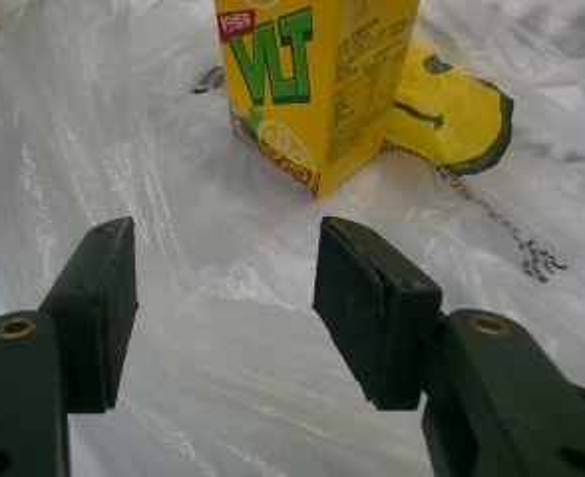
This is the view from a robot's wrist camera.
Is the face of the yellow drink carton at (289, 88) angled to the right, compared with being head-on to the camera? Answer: no
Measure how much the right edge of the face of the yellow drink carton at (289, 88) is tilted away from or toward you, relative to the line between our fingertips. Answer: toward by 53 deg
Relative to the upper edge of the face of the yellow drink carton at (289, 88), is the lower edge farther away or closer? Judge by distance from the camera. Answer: farther away
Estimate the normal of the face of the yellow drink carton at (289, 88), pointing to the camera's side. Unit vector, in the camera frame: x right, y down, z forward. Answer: [-0.73, 0.56, -0.40]
